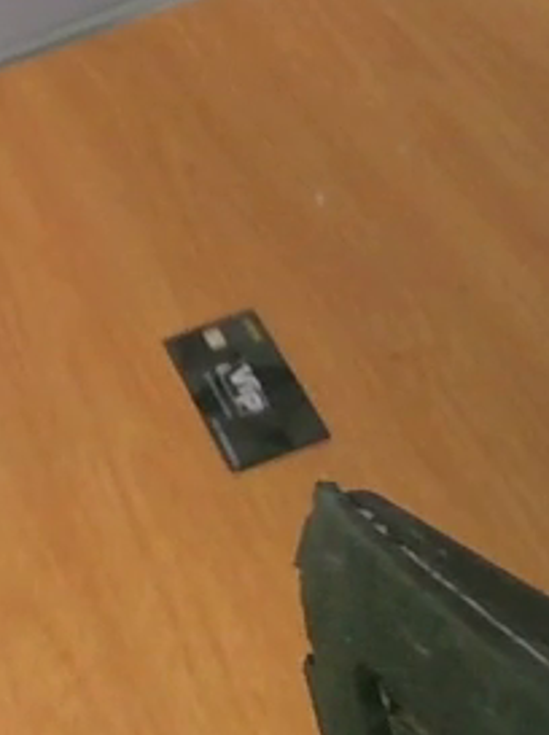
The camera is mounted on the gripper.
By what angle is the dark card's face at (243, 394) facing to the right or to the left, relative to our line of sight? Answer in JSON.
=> {"direction": "right", "degrees": 1}
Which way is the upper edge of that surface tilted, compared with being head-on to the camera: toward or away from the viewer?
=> away
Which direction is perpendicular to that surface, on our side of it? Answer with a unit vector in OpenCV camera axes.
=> x=0.03, y=-0.52, z=-0.86
